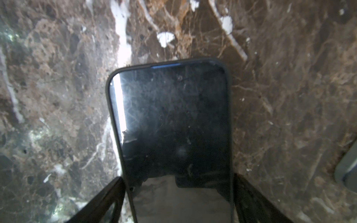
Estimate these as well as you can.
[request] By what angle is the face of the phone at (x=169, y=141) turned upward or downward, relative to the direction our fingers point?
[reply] Upward by 15 degrees
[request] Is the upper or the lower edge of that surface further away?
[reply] The lower edge
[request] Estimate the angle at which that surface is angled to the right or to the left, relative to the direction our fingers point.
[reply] To the left by 1 degree
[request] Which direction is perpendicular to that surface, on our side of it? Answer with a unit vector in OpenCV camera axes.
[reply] [0.00, 0.22, -0.98]
